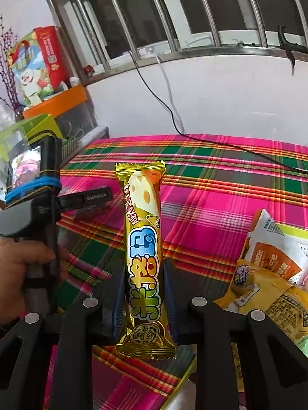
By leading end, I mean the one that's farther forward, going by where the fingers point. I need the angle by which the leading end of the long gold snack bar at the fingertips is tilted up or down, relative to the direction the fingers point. 58 degrees up
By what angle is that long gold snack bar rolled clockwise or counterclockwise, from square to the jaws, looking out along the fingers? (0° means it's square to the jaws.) 3 degrees counterclockwise
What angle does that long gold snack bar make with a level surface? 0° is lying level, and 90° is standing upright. 28 degrees
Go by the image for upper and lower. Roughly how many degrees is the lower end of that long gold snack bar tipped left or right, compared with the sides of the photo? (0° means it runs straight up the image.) 2 degrees right
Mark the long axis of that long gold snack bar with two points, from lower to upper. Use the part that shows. (148, 360) and (140, 161)
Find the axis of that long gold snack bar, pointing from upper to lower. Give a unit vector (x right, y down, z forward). [0.06, 0.94, -0.34]
